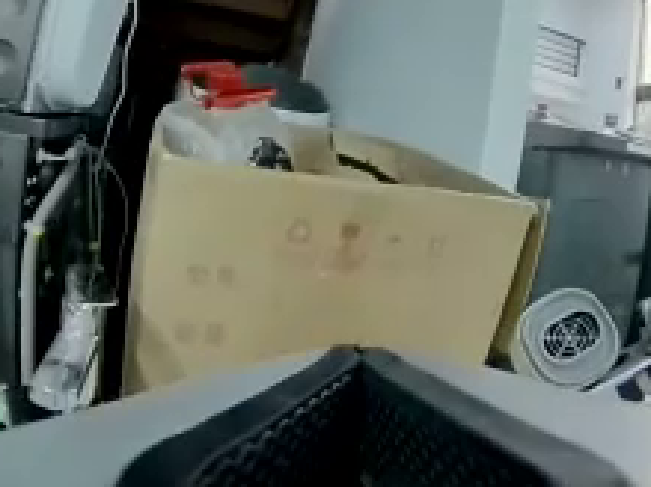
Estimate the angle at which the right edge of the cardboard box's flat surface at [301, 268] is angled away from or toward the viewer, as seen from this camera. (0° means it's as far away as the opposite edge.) 14° away from the viewer.
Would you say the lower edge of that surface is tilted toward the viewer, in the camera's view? Nope.
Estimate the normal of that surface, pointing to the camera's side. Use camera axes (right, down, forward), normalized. [0.26, 0.36, -0.90]
